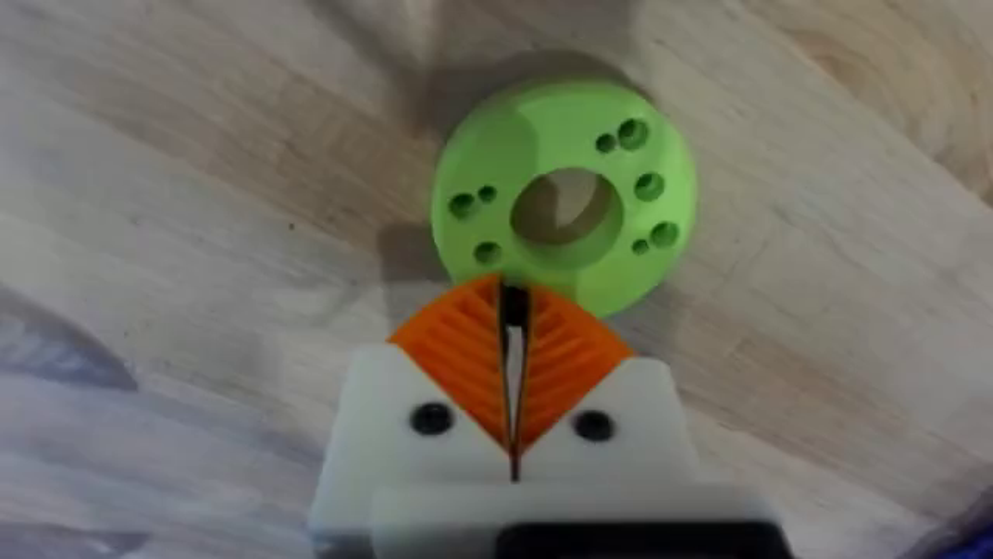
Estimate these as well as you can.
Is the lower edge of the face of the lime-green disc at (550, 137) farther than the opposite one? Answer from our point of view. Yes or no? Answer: Yes.
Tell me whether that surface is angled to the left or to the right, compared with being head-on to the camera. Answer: Right.
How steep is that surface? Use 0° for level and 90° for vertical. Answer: 0°.
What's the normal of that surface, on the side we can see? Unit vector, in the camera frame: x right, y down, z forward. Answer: x=0.07, y=0.49, z=-0.87
